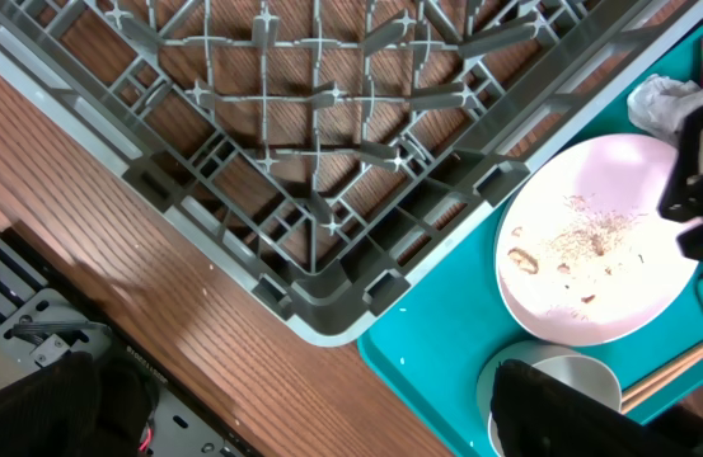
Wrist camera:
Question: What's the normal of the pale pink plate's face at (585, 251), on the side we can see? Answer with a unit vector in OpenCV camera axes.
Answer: [0.17, 0.27, -0.95]

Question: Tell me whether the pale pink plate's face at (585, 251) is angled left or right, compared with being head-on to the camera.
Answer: right

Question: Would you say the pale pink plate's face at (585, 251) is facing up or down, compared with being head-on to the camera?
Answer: down

